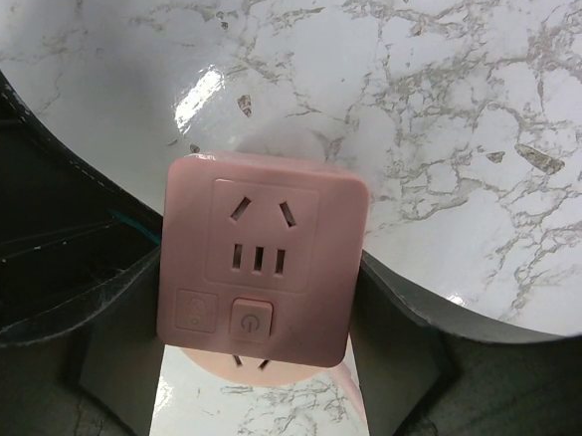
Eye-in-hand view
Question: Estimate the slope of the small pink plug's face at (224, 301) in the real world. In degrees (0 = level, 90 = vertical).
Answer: 3°

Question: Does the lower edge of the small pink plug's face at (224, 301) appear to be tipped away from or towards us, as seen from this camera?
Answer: Away

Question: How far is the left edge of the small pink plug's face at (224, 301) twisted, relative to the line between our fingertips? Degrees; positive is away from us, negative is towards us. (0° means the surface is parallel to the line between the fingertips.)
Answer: 1

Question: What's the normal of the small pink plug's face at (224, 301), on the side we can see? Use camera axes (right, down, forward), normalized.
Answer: (0.05, 0.19, -0.98)

